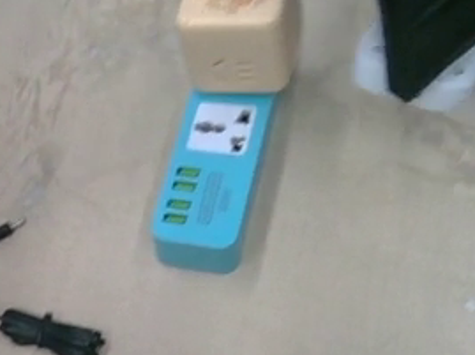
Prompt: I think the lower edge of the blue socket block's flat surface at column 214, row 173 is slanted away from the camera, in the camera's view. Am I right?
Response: Nope.

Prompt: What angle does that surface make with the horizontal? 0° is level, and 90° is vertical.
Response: 1°.

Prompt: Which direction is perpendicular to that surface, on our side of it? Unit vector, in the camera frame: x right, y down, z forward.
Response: (-0.03, -0.54, -0.84)

